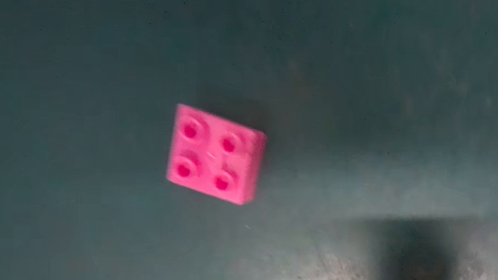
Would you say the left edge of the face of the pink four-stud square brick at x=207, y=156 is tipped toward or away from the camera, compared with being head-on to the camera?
away from the camera
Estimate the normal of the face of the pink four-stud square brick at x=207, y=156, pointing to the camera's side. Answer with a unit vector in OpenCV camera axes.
[-0.27, -0.02, -0.96]
